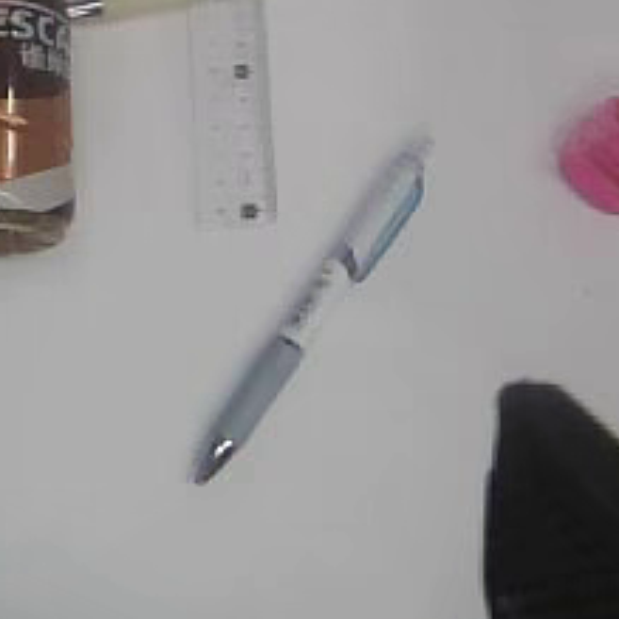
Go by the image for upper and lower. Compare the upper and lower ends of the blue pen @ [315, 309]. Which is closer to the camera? lower
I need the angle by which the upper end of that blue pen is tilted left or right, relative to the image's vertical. 35° right
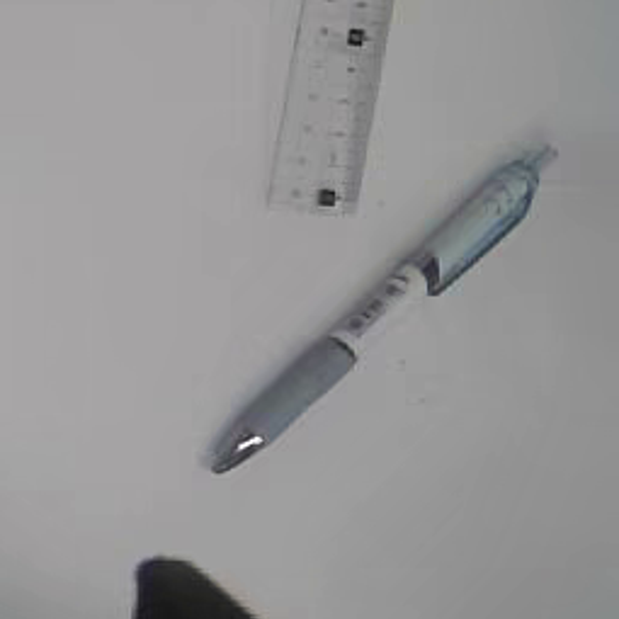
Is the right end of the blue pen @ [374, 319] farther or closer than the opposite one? farther
